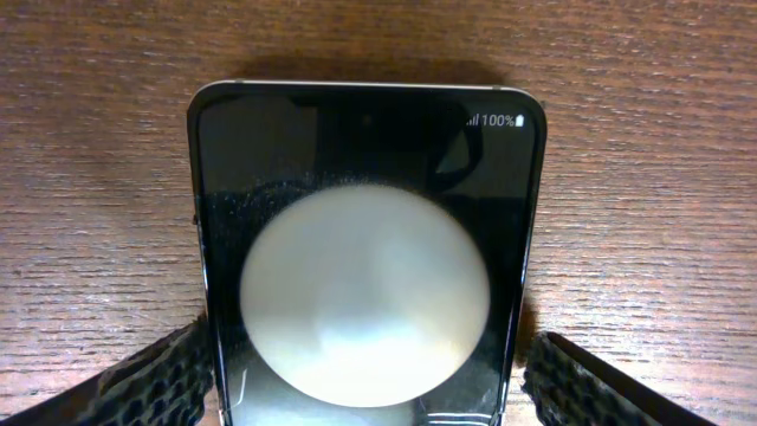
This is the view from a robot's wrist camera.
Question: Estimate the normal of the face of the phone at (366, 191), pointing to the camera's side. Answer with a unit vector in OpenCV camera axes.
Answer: [0.01, 0.13, -0.99]

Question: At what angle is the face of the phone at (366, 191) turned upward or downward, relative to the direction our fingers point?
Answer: 18° upward.

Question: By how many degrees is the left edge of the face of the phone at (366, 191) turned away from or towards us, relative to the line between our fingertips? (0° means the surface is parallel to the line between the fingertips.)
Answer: 1° towards us.

